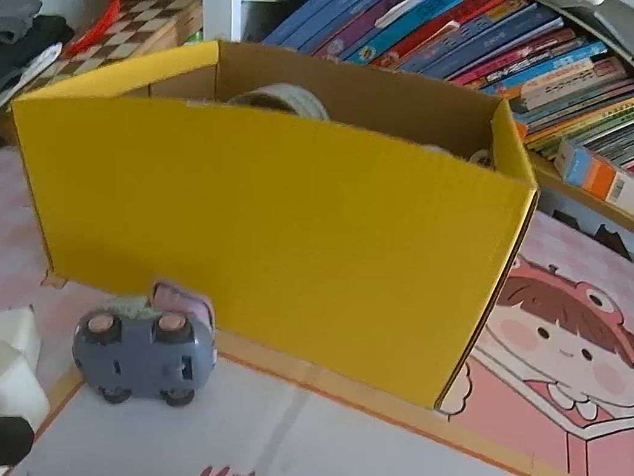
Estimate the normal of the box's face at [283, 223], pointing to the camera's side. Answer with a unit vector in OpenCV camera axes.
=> [-0.33, 0.47, -0.82]
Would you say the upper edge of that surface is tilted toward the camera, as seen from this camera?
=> Yes.
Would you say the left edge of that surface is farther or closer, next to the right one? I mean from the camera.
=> Farther.
